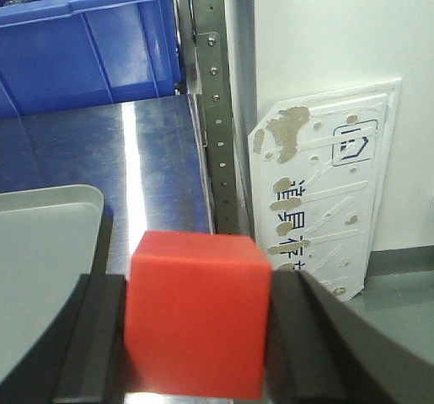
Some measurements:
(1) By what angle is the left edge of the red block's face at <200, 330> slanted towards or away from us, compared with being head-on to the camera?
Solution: Towards by 3 degrees.
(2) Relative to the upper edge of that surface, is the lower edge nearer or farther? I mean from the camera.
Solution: Farther.
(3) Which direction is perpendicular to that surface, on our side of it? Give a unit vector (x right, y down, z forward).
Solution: [0.09, 0.18, -0.98]
